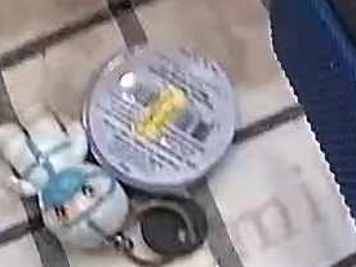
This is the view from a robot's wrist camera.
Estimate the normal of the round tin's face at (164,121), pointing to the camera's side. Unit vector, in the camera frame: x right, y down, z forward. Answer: [0.15, -0.16, -0.98]
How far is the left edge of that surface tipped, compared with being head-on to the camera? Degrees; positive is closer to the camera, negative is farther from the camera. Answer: 8
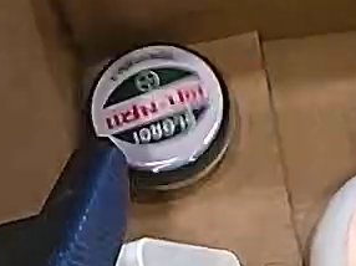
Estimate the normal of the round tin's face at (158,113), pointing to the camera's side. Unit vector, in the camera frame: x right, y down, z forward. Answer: [-0.10, -0.28, -0.95]
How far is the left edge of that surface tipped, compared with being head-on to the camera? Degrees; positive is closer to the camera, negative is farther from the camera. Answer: -8
